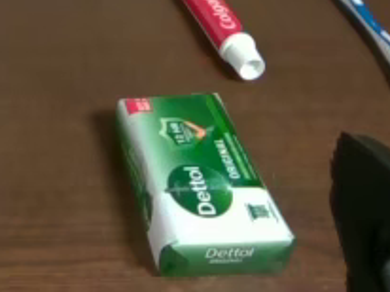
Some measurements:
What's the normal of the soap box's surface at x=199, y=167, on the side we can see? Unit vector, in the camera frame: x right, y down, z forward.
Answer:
(0.20, -0.69, -0.70)
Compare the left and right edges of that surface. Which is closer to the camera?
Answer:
left
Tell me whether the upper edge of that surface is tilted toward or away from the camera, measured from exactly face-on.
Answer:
away
